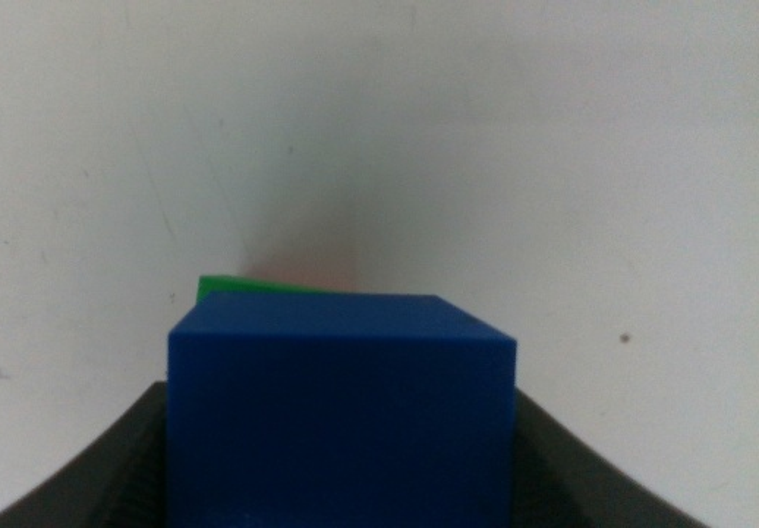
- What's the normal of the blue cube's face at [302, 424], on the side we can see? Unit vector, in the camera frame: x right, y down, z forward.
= (0.22, 0.02, -0.98)
